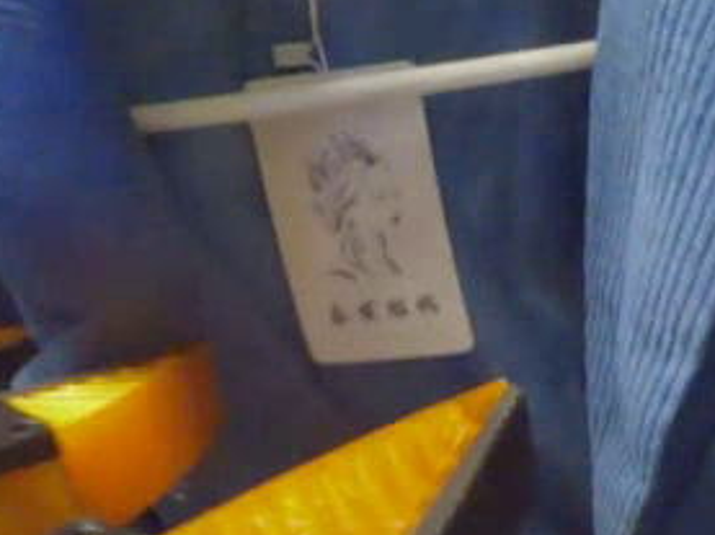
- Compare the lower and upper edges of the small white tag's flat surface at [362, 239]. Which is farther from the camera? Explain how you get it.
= Normal (right, down, forward): [0.02, 0.50, -0.87]
Result: Lower
